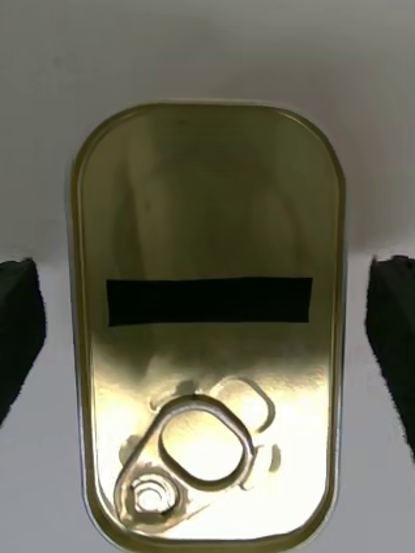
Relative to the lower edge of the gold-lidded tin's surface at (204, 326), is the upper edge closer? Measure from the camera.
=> yes
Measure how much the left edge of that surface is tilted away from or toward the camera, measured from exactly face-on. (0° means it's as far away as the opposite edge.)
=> 4 deg away
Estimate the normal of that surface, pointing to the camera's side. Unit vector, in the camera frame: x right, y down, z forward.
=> x=-0.06, y=0.23, z=-0.97
